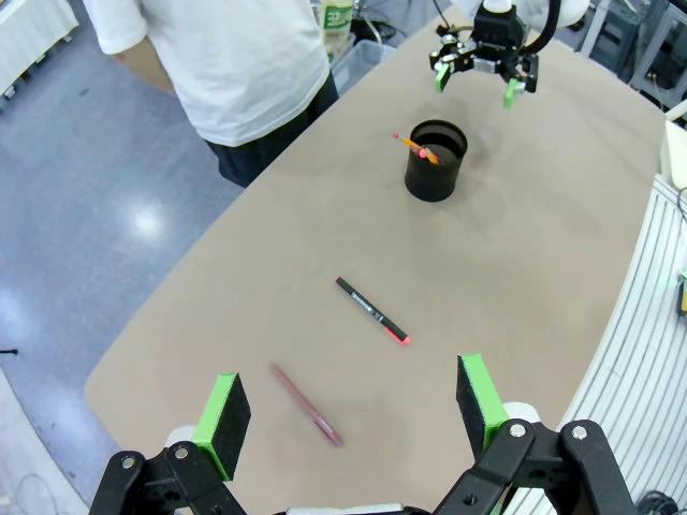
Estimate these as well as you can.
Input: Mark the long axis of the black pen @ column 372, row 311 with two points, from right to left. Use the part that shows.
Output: column 409, row 344 and column 336, row 278
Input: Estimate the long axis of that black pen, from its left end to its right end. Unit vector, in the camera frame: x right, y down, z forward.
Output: (0.71, 0.63, -0.32)
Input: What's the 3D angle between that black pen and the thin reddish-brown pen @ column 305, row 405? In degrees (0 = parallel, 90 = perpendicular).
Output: 4°
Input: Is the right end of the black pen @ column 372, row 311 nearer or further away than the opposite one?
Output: Nearer
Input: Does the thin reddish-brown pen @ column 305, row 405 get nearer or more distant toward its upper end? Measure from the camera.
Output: More distant
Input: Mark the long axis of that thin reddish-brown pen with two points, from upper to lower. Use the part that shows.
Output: column 271, row 363 and column 340, row 445
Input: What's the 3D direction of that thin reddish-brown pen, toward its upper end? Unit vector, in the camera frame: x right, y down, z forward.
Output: (-0.65, -0.67, 0.35)
